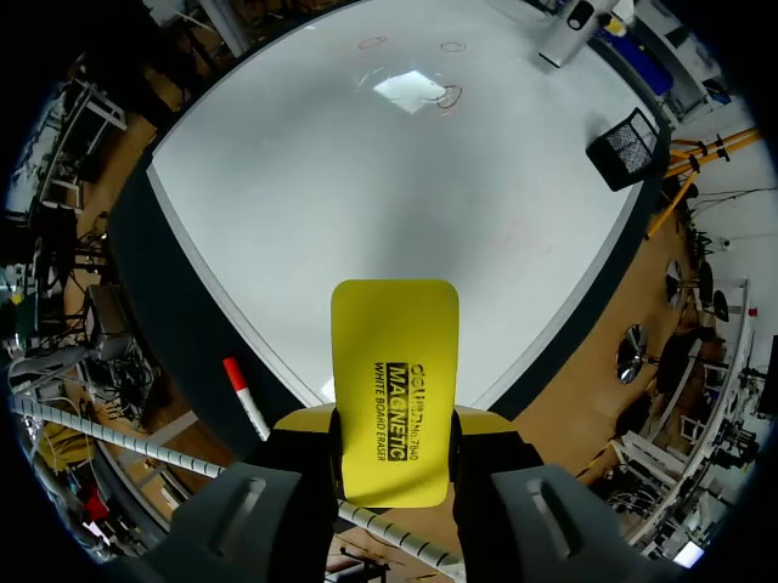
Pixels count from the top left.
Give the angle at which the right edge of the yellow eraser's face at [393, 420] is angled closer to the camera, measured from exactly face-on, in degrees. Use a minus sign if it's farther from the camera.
0
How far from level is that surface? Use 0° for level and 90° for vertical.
3 deg
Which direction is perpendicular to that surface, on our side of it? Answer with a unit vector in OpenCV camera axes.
(-0.02, -0.04, -1.00)
